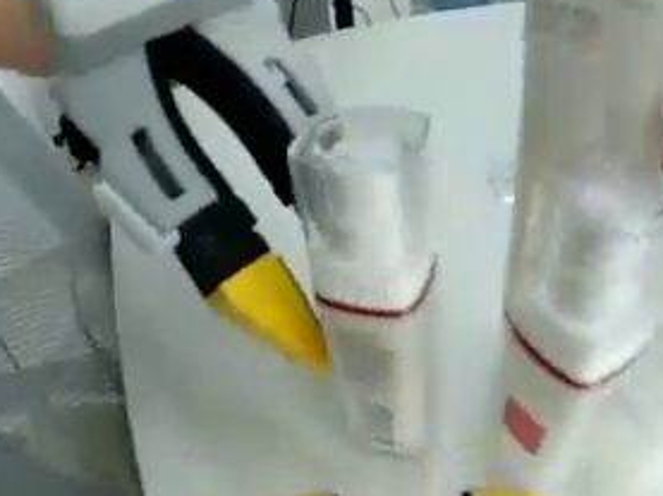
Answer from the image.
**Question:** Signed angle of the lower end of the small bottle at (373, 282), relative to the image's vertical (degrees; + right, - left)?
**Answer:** 7

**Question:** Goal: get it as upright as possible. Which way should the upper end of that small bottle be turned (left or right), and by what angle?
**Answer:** turn it left by 1 deg

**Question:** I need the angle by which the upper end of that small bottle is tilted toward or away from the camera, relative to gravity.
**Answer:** away by 6 deg

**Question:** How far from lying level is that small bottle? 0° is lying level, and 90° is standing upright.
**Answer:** 84 deg

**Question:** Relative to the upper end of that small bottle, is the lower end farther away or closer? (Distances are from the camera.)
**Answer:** farther away

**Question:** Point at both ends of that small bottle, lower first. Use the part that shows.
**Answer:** (394, 456) and (355, 108)

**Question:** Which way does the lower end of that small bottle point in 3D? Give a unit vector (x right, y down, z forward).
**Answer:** (0.14, 0.84, 0.53)

